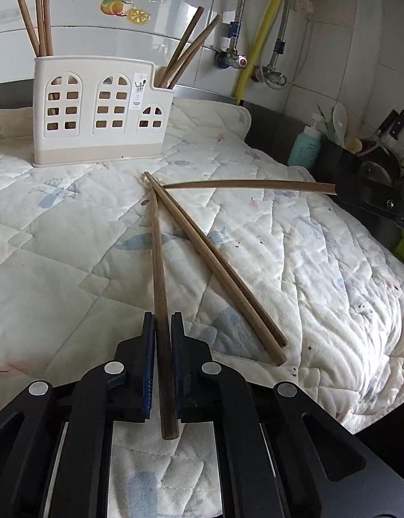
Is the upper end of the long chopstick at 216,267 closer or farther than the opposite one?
Farther
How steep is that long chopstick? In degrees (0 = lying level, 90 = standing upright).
1°
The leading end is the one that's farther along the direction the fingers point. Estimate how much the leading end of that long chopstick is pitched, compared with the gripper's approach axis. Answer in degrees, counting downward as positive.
-32
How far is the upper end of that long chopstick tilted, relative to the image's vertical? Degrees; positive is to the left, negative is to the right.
36
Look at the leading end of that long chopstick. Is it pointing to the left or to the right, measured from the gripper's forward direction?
To the left
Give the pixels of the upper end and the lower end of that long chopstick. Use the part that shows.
144,173 and 282,363
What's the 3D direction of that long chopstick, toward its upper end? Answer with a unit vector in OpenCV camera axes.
x=-0.48, y=-0.68, z=0.55
